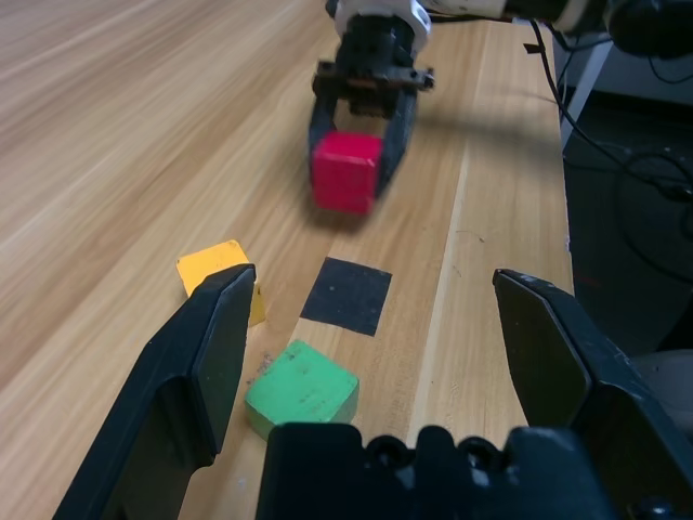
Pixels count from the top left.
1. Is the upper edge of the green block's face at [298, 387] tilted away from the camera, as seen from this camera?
yes
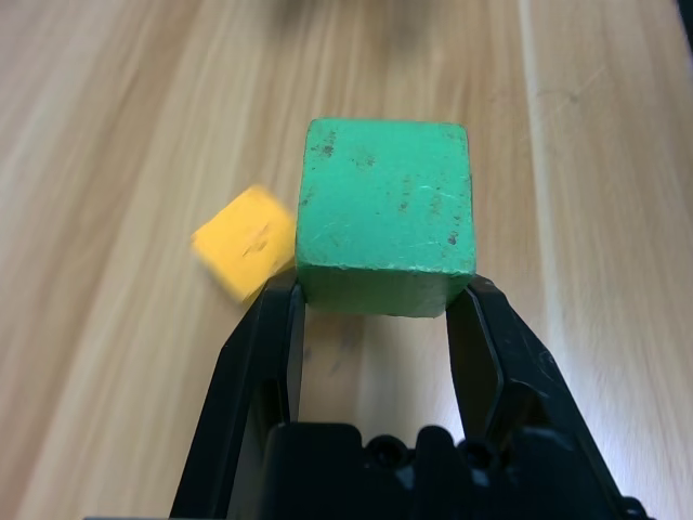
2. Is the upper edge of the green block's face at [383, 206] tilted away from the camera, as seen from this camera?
yes
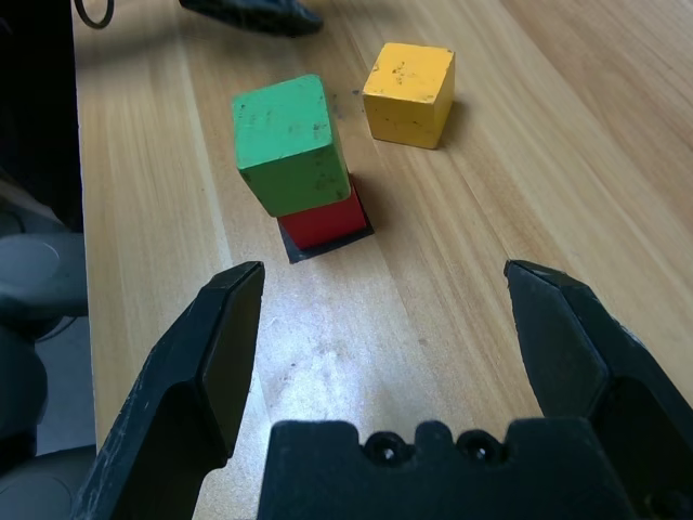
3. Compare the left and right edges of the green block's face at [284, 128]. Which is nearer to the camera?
right
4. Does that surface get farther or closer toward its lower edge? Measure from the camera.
closer
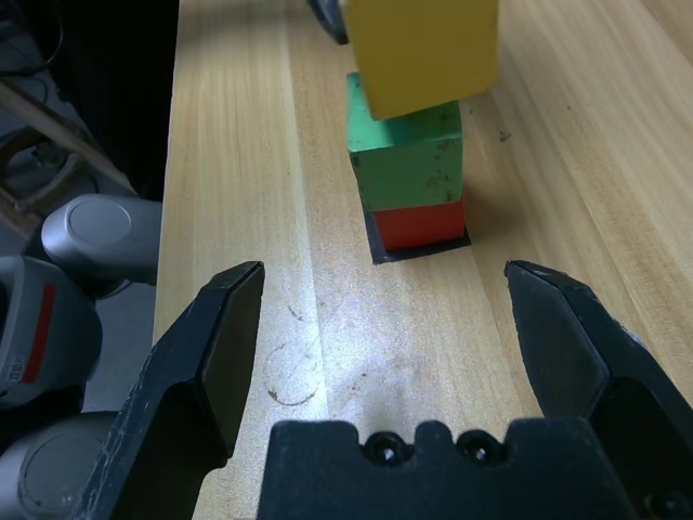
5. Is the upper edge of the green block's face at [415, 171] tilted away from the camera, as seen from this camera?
no
